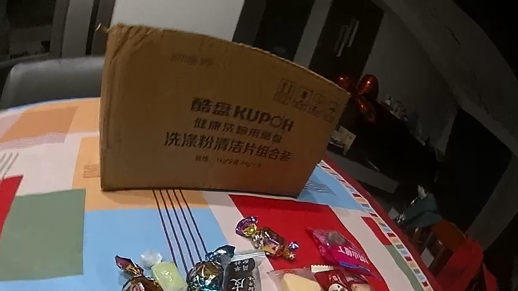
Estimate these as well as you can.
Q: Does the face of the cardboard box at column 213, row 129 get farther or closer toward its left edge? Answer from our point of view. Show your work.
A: Normal (right, down, forward): (0.45, 0.44, -0.78)
Result: closer
